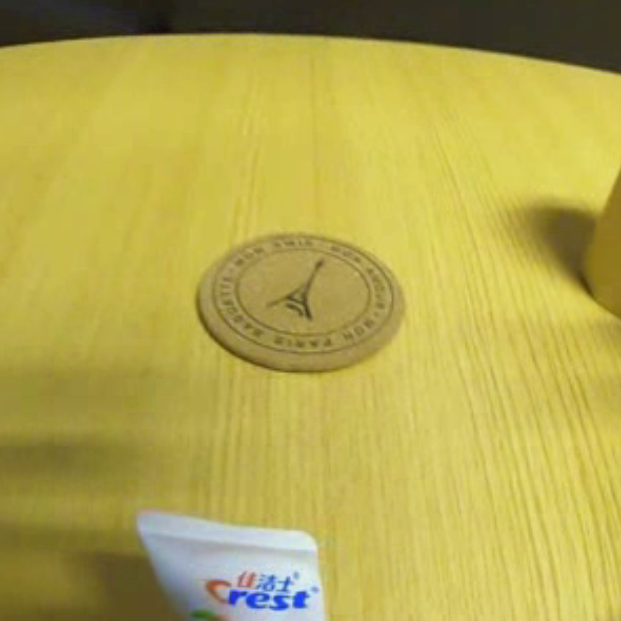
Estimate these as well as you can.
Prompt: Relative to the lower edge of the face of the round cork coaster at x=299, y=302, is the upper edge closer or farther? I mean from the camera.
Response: farther

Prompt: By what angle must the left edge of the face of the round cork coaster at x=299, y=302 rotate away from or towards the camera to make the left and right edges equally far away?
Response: turn it away from the camera by 7°

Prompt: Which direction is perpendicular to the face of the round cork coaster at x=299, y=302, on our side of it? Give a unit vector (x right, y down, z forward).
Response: x=0.10, y=-0.69, z=-0.72

